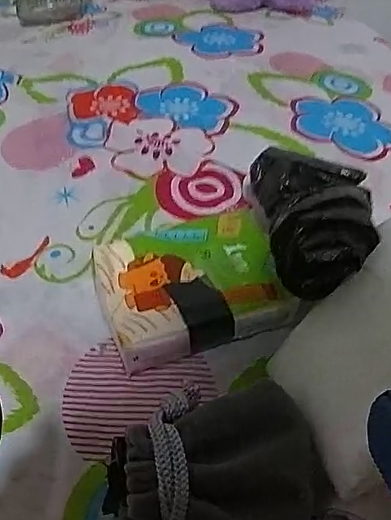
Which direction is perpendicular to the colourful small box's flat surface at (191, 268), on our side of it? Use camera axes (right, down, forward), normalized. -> [-0.07, -0.67, -0.74]
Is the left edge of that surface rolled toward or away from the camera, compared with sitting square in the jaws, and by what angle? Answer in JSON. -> {"direction": "away", "degrees": 6}
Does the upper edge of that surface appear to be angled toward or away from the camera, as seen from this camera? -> Away
